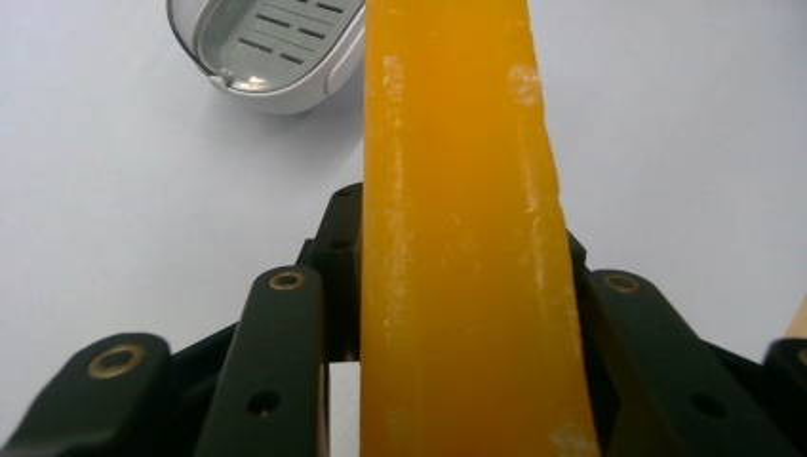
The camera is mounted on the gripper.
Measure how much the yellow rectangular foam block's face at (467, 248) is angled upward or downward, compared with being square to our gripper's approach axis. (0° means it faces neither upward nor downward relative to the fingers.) up by 35 degrees
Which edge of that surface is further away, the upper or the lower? upper
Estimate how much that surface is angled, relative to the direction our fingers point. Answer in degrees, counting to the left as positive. -1
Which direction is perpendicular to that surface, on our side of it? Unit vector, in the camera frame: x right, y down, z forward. x=0.01, y=-0.31, z=-0.95
